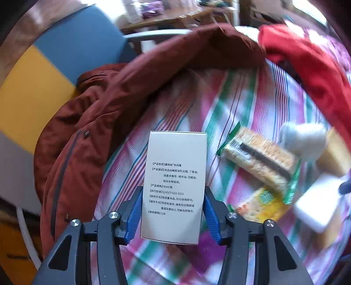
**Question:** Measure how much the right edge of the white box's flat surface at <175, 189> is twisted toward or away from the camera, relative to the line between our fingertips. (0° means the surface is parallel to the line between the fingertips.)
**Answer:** Toward by 9 degrees

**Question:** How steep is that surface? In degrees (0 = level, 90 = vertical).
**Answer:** 6 degrees

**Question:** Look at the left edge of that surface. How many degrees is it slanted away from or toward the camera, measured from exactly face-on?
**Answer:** Away by 7 degrees

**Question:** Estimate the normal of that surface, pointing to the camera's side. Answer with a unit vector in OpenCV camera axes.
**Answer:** [-0.12, -0.33, -0.94]

